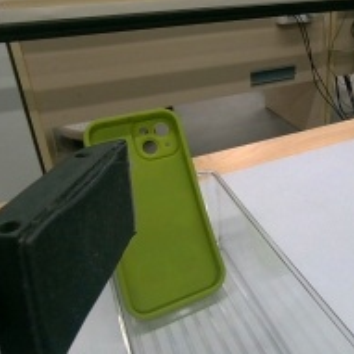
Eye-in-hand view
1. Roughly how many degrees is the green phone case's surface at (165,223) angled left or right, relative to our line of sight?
Right by 5 degrees
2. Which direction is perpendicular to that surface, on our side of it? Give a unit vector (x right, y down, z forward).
x=0.11, y=-0.21, z=-0.97
